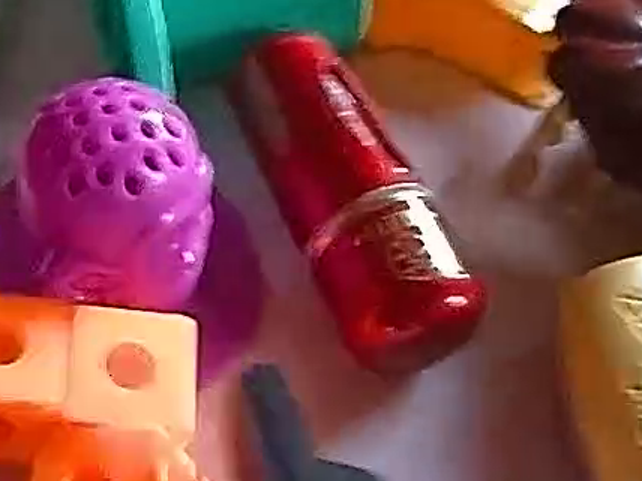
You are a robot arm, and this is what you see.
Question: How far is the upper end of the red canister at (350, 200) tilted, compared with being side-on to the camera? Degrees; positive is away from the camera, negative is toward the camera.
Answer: 31

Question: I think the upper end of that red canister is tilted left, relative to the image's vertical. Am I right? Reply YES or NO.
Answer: YES

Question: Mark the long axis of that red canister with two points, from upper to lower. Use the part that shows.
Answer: (261, 40) and (434, 362)

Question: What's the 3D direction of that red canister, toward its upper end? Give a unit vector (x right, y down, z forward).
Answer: x=-0.40, y=-0.79, z=0.47

